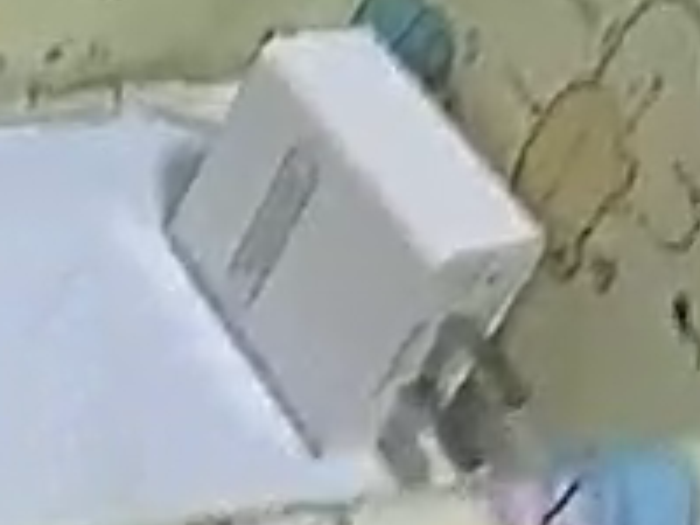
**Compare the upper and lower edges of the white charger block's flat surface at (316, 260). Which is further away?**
Lower.

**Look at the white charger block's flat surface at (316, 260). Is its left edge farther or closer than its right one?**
Farther.

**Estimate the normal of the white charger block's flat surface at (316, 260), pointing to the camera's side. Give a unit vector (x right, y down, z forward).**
(-0.65, 0.11, -0.75)

